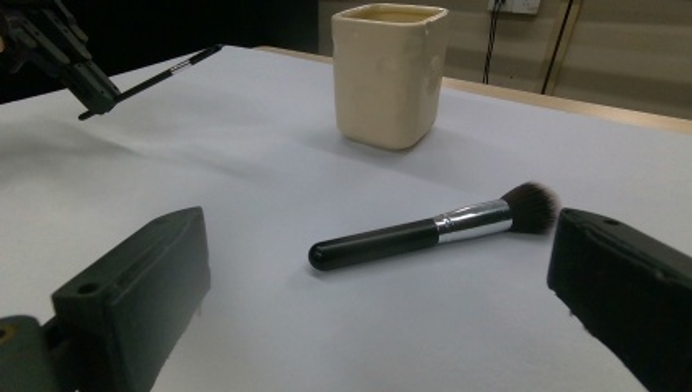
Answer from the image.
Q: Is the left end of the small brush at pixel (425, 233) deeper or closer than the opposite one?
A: Closer
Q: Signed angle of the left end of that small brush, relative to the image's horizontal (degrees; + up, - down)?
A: -13
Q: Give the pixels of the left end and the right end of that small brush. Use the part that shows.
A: (309, 260) and (556, 201)
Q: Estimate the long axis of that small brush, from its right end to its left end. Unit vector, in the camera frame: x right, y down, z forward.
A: x=-0.97, y=0.20, z=-0.16
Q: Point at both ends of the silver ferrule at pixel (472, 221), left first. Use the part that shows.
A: (436, 231) and (510, 211)
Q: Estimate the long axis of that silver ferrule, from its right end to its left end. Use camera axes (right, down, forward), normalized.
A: x=-0.96, y=0.23, z=-0.15
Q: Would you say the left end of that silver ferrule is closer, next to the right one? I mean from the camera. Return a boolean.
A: True
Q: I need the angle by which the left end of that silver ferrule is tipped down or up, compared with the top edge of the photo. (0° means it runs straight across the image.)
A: Down by 15°
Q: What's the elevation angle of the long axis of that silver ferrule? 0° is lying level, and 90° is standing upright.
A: 4°
